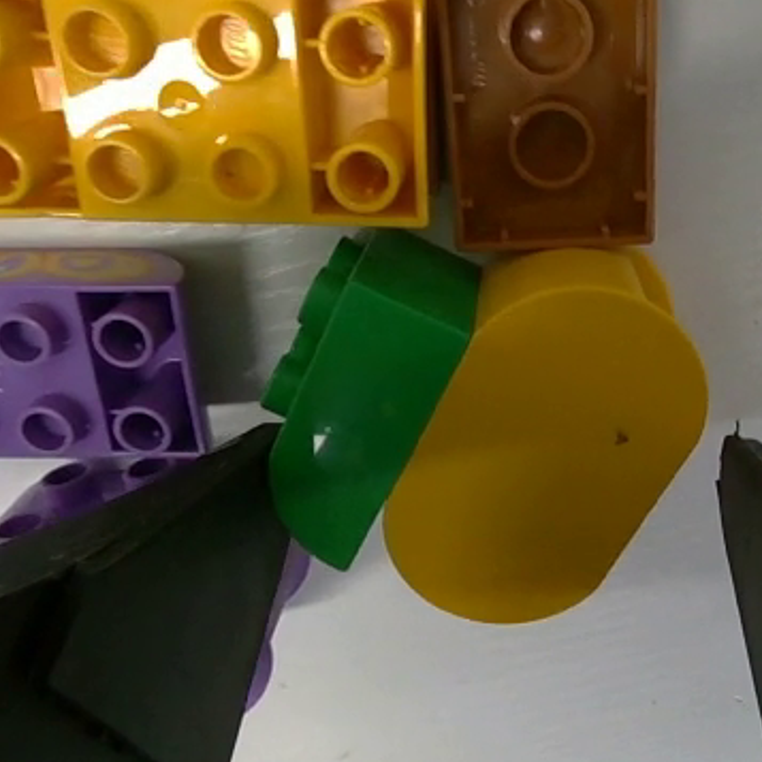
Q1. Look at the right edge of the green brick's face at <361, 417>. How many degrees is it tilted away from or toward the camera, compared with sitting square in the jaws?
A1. 0 degrees

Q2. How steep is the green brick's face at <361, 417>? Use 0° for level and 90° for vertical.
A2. 1 degree

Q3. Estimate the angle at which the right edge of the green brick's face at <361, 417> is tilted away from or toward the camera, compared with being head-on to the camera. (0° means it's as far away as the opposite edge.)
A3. toward by 12 degrees

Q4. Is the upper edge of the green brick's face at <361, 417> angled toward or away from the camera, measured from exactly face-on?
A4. toward

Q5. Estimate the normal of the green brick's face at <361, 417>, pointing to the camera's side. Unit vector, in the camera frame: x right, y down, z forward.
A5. x=-0.17, y=0.44, z=-0.88

